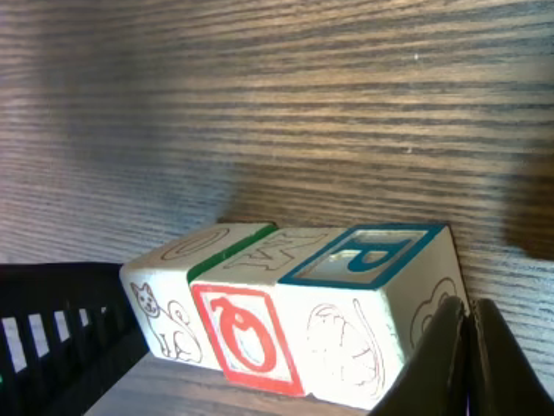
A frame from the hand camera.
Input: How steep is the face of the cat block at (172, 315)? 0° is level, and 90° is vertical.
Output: 1°
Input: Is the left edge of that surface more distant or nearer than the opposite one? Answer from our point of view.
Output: more distant
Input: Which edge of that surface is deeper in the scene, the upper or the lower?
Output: the lower edge
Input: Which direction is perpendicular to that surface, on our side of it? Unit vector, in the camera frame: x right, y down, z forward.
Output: [-0.70, 0.37, -0.61]
